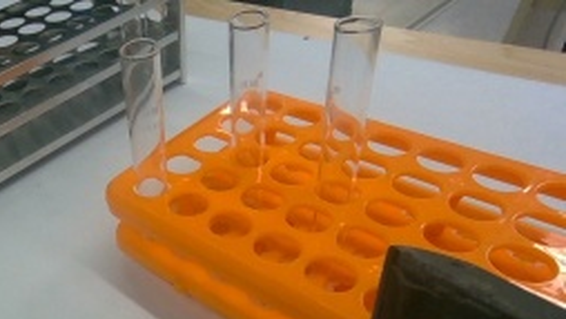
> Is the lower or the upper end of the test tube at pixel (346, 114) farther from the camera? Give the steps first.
Ends: upper (358, 16); lower (335, 202)
Axis, lower to upper (right, down, forward): (-0.02, -0.78, -0.63)
Result: Lower.
